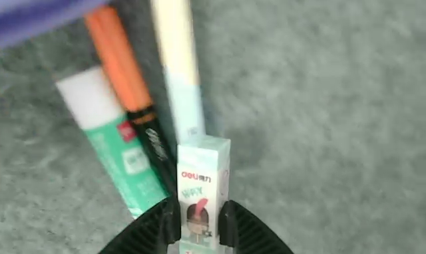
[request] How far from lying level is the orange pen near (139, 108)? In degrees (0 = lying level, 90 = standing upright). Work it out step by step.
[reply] Ends: upper (95, 8); lower (176, 192)
Axis, lower to upper (right, down, forward): x=-0.30, y=-0.90, z=-0.31
Up: x=-0.09, y=0.37, z=-0.93
Result: 1 deg.
